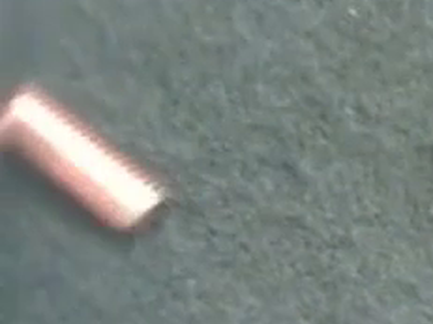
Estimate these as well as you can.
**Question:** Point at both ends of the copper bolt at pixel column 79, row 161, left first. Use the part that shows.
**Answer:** column 5, row 99 and column 150, row 219

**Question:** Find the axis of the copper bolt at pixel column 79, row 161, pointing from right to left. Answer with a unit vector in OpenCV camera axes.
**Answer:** (-0.71, -0.66, 0.24)

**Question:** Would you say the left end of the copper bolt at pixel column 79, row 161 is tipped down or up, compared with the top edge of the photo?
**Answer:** up

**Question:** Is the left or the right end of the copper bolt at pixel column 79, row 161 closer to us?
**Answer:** the right end

